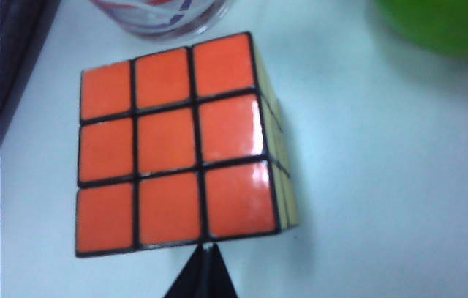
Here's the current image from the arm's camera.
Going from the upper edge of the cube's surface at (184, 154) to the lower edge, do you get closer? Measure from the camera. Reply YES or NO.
YES
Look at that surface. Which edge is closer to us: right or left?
The right edge
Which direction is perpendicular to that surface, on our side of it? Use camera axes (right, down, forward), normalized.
x=-0.22, y=-0.19, z=-0.96
